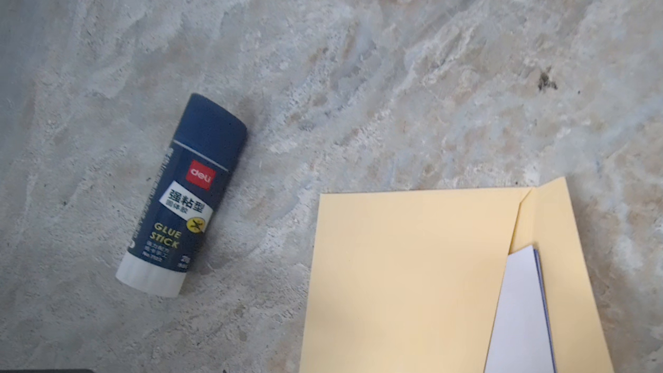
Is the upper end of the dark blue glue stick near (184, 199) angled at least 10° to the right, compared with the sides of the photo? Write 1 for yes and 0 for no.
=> 1
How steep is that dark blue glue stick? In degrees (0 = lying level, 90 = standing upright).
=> 0°
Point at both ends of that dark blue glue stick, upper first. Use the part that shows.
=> (223, 108) and (144, 291)
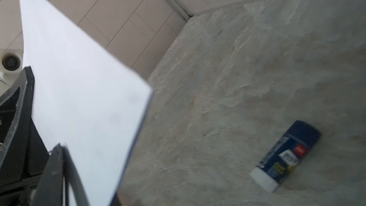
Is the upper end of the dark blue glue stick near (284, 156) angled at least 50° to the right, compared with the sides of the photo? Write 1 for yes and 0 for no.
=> 0
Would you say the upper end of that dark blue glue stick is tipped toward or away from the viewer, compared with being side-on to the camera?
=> away
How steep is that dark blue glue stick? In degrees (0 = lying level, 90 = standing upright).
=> 1°
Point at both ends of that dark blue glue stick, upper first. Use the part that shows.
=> (310, 124) and (260, 185)
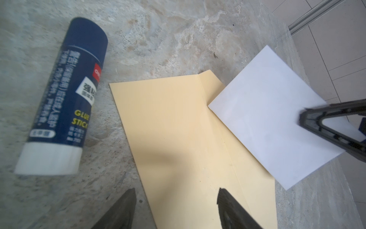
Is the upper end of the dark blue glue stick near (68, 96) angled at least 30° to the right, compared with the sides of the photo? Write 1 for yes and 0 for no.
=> 0
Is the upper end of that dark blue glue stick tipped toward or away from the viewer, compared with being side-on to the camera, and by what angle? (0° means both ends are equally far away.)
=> 24° away
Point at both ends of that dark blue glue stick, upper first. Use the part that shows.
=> (91, 20) and (45, 175)
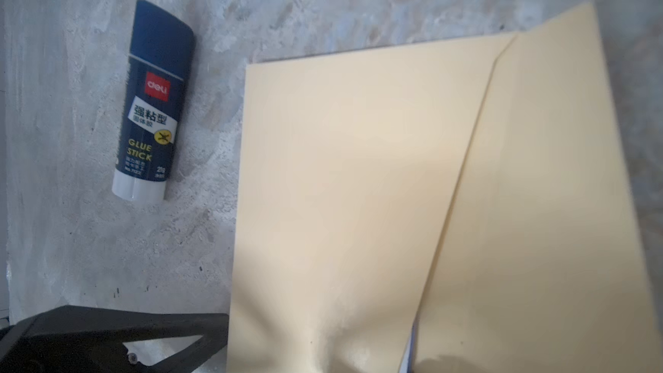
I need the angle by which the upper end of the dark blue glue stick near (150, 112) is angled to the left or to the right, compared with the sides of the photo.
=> 10° right
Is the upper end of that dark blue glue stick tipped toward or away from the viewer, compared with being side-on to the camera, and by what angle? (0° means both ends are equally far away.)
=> 6° toward
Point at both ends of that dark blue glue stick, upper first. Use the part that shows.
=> (167, 12) and (135, 201)
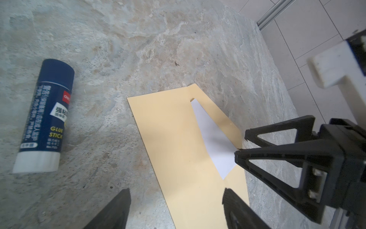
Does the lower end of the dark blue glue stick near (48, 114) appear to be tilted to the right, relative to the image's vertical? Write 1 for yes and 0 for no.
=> 0
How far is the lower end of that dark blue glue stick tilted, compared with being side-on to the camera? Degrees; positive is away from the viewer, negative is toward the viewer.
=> -20
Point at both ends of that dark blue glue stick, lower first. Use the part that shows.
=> (37, 172) and (58, 60)
